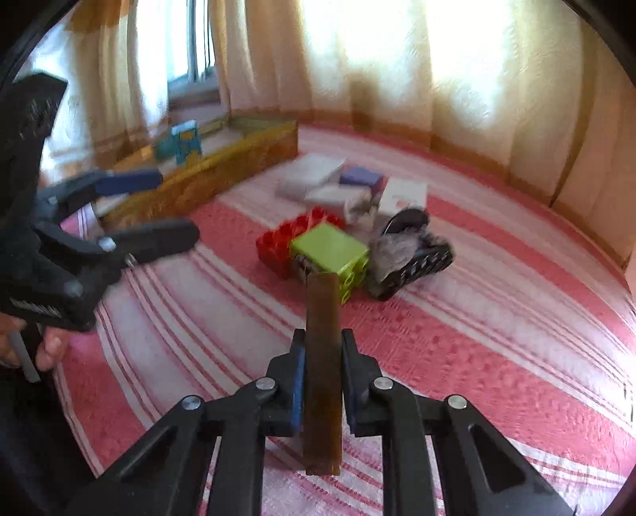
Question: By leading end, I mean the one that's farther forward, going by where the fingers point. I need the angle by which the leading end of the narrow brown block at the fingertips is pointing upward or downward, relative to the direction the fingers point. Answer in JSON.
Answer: {"direction": "up", "degrees": 51}

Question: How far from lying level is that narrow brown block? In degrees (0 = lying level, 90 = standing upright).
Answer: 18 deg

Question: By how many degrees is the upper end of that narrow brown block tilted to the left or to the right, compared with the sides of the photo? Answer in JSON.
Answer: {"direction": "right", "degrees": 1}

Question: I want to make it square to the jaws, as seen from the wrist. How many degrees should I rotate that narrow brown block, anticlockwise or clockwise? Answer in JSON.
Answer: {"turn": "anticlockwise", "degrees": 1}

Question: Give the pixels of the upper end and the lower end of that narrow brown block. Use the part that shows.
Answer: <324, 272> and <321, 475>

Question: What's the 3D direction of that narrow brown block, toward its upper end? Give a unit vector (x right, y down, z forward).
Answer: [0.02, -0.89, 0.46]

